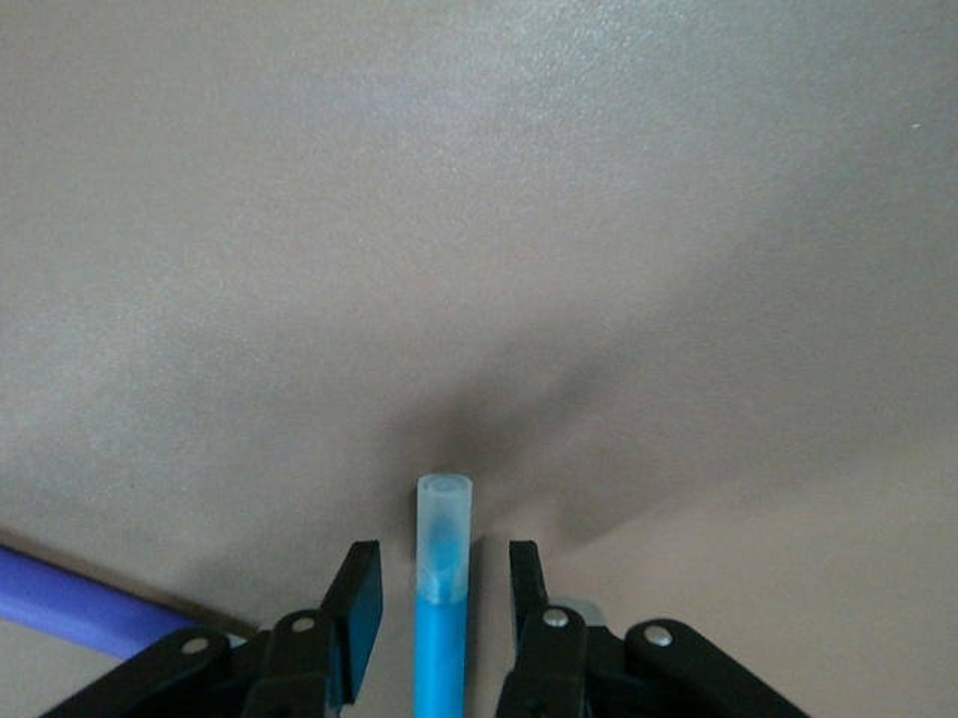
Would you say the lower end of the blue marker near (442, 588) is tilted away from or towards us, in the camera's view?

Away.

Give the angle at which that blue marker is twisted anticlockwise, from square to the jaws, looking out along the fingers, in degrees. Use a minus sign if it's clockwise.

-3

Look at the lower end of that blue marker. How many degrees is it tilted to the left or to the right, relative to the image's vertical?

2° left.

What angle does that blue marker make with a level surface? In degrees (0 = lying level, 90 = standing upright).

2°.

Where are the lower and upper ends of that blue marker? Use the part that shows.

(438, 717) and (446, 474)

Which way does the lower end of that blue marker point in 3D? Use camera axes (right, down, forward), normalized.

(-0.04, 0.98, 0.19)

